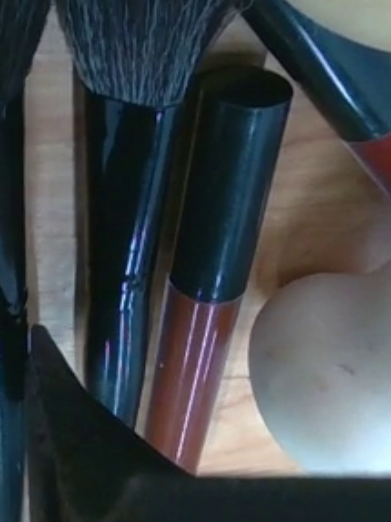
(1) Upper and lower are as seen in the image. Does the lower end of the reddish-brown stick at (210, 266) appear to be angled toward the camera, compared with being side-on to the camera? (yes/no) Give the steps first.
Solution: Ends: lower (171, 466); upper (249, 64)
Axis, upper to lower (right, down, forward): (-0.13, 0.75, 0.65)
Result: no
